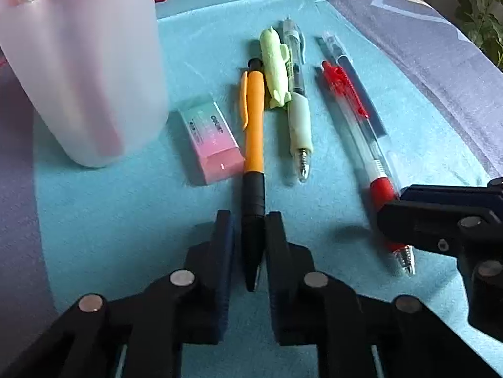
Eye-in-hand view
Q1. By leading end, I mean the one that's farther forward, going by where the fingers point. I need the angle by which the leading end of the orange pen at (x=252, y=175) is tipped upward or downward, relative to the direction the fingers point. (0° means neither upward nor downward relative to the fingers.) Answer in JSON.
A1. {"direction": "up", "degrees": 41}

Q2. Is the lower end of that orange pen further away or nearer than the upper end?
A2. nearer

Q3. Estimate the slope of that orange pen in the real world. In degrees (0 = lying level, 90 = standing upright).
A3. 0 degrees

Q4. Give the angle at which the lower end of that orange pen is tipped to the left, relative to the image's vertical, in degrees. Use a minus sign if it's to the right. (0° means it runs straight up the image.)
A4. 0

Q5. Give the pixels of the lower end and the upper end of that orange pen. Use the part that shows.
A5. (x=253, y=291) and (x=252, y=58)

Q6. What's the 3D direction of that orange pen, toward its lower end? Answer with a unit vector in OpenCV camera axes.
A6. [0.00, 0.90, -0.44]

